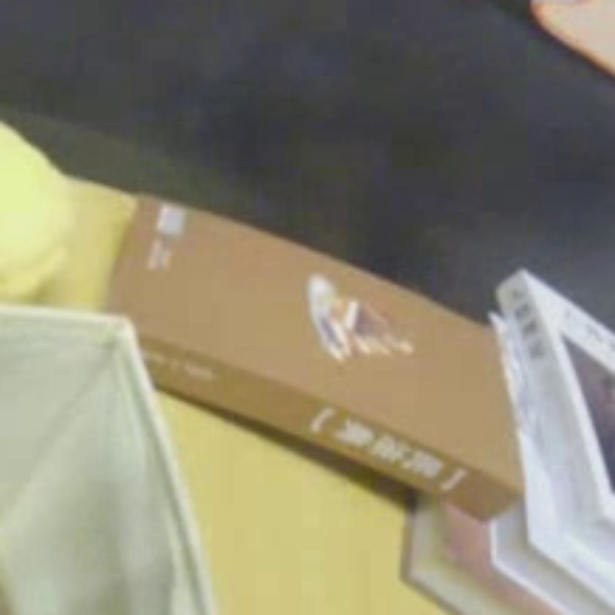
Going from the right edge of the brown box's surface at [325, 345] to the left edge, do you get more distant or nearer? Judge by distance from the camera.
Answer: Nearer.
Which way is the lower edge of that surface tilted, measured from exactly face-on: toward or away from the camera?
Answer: Toward.
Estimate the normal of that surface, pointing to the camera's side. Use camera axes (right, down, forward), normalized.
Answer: (0.43, -0.71, -0.55)
